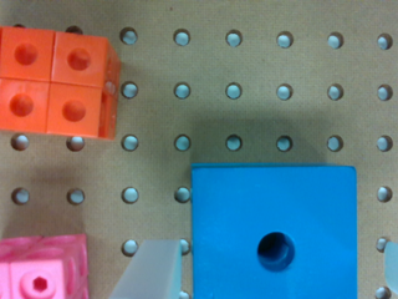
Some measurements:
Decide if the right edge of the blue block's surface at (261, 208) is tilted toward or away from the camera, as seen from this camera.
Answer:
away from the camera
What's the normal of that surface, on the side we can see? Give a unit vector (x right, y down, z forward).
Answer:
x=0.08, y=0.02, z=-1.00
